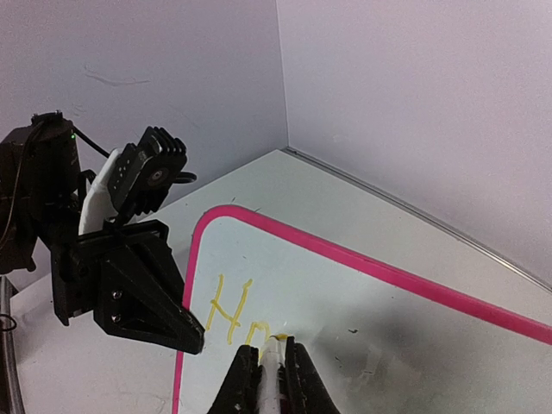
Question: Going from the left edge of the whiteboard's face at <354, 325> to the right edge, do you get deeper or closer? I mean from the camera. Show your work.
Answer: Normal (right, down, forward): x=-0.51, y=0.04, z=-0.86
Result: closer

